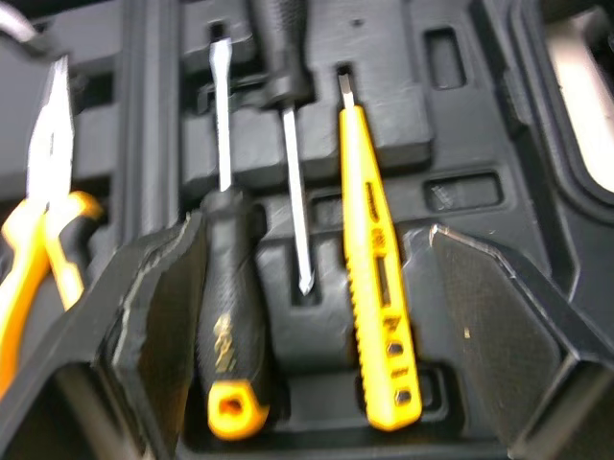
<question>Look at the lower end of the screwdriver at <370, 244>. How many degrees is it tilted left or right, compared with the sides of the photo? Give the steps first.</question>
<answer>Ends: lower <396, 430>; upper <344, 68>
Result: 8 deg right</answer>
